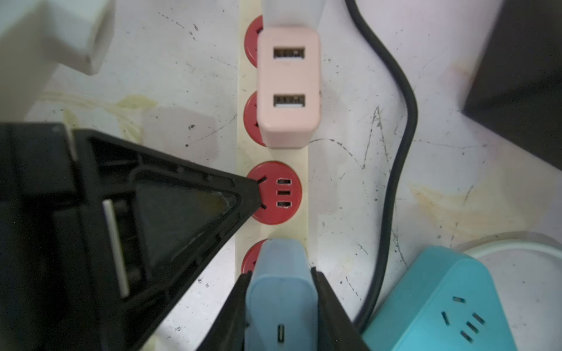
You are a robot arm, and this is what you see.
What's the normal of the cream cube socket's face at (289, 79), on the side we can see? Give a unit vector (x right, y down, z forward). [0.02, -0.06, -1.00]
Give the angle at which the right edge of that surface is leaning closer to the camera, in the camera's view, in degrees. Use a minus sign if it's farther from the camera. -4
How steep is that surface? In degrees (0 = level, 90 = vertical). 5°
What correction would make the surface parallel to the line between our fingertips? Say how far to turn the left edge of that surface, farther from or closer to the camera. turn it farther from the camera by 1°
